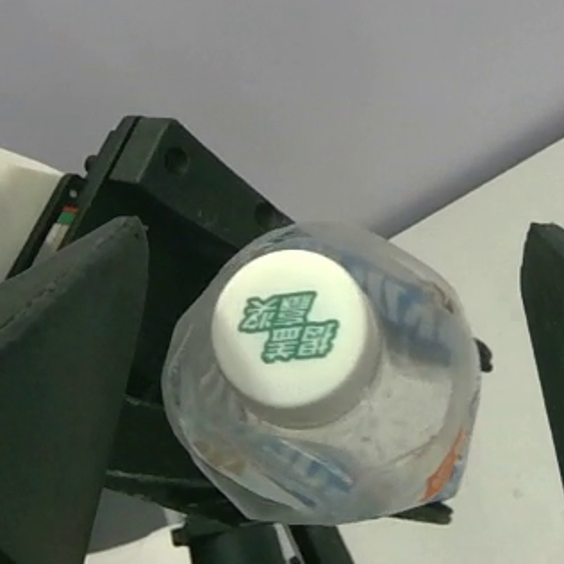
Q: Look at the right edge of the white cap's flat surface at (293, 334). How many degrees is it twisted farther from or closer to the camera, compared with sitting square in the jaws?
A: 5° closer to the camera.
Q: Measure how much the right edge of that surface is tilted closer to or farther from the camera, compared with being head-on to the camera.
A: 8° closer to the camera.
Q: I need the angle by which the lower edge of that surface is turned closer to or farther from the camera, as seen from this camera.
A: 3° closer to the camera.
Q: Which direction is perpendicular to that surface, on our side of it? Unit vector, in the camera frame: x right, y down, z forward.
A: (-0.16, -0.11, -0.98)
